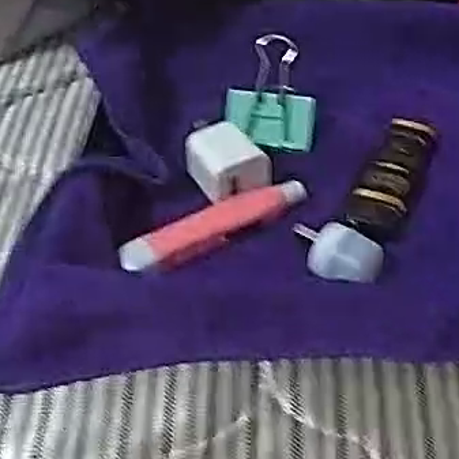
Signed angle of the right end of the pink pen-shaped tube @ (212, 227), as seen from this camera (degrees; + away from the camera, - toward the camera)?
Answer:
19
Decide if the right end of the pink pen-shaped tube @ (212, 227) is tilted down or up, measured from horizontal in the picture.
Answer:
up
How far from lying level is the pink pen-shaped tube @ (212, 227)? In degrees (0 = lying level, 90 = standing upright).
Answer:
1 degree
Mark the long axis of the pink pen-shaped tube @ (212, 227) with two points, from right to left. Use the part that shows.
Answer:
(303, 188) and (122, 267)
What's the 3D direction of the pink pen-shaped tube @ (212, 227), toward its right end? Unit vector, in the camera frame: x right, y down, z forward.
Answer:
(0.86, -0.38, 0.34)
